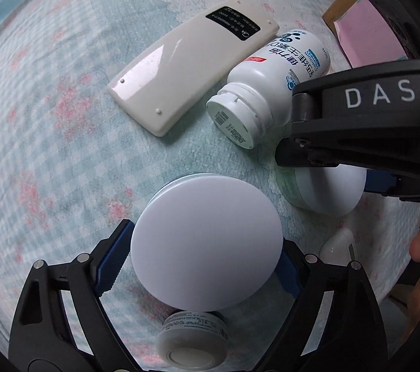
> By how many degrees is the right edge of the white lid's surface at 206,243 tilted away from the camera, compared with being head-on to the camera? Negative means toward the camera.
9
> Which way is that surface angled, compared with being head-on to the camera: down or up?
down
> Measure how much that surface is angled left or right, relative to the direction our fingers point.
5 deg right
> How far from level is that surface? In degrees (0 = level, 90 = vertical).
1 deg
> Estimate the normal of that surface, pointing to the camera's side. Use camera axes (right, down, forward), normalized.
[0.16, 0.07, -0.98]
